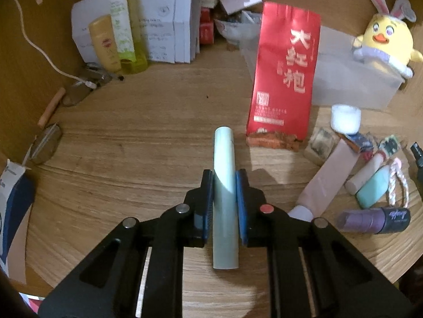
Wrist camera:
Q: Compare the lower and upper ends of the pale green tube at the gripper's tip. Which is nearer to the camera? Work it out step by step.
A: Ends: upper <224, 126>; lower <226, 269>
Axis, lower to upper (right, down, forward): [0.03, -0.91, 0.42]
Result: Lower.
